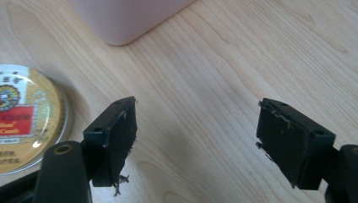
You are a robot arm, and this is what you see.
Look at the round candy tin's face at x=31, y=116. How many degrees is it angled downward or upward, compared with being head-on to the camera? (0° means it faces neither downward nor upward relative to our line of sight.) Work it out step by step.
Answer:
Normal (right, down, forward): x=0.12, y=-0.24, z=-0.96
Result: 12 degrees up
